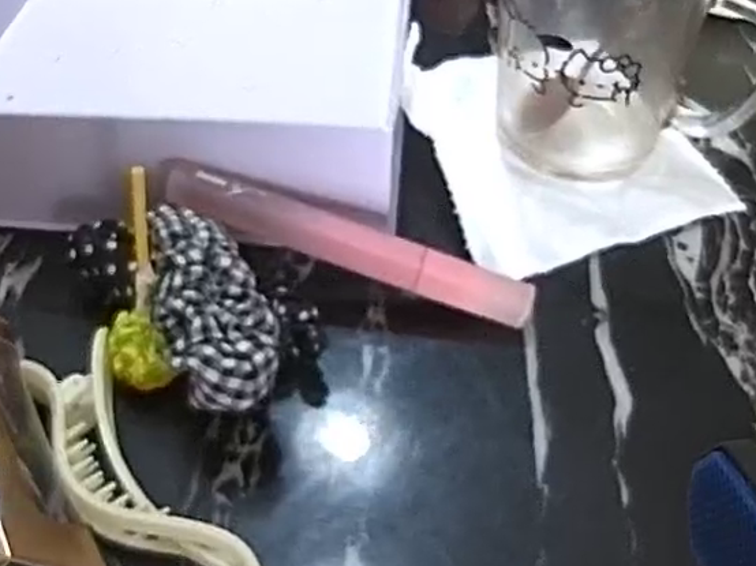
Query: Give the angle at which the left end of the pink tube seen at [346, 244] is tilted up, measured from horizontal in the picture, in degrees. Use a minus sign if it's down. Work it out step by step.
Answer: Ends: left [160, 175]; right [532, 312]
Result: 20
